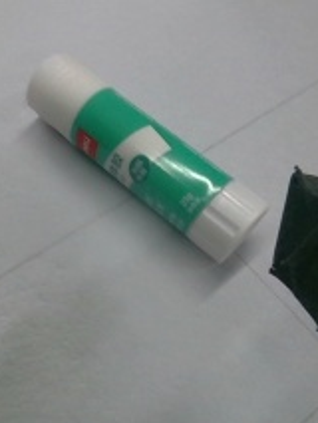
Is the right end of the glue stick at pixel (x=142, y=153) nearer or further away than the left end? nearer
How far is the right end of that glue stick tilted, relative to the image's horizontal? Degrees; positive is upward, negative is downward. -38
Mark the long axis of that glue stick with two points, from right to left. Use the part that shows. (x=247, y=234) and (x=36, y=72)
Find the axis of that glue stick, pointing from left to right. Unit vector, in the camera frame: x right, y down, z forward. x=0.75, y=0.62, z=-0.23
